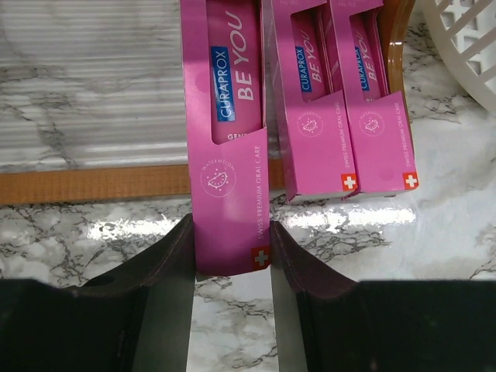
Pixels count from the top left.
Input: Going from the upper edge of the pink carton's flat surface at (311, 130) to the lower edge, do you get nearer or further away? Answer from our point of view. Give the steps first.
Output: Normal (right, down, forward): [0.06, -0.19, -0.98]
Result: nearer
